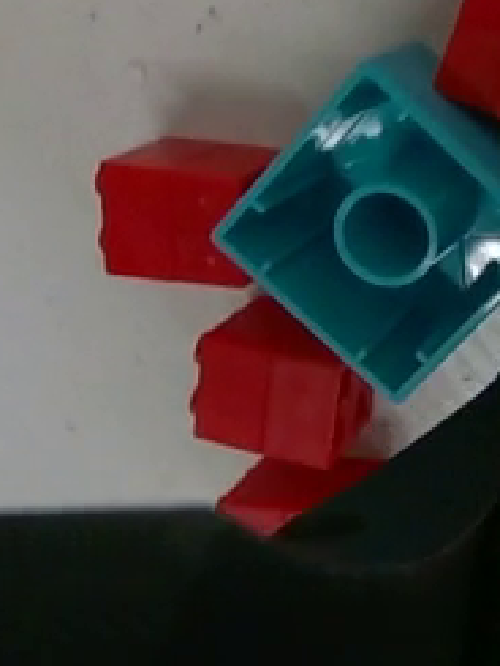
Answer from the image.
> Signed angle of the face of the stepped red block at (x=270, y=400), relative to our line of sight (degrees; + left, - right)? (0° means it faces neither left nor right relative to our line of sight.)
27
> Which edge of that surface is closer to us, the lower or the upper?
The upper edge
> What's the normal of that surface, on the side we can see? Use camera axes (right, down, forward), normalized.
(-0.44, 0.36, -0.82)
